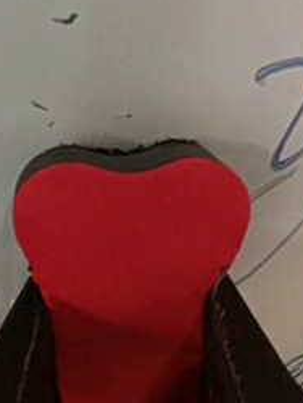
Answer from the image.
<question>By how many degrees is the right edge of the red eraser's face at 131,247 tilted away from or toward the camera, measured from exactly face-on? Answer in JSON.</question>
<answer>{"direction": "away", "degrees": 6}</answer>
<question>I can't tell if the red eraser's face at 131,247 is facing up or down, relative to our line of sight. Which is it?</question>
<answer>down</answer>
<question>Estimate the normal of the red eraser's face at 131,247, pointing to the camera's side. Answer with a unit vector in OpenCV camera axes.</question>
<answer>(0.14, 0.26, -0.96)</answer>
